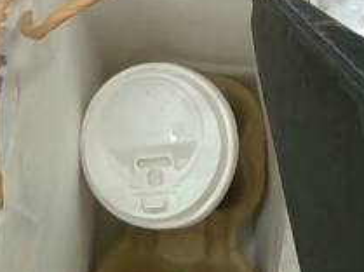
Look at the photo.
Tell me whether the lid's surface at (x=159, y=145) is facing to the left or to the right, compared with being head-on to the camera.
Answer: left
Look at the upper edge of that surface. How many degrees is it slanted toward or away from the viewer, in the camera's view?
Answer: away by 7 deg
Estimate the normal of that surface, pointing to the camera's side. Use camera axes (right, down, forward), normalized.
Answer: (-0.18, -0.14, -0.97)
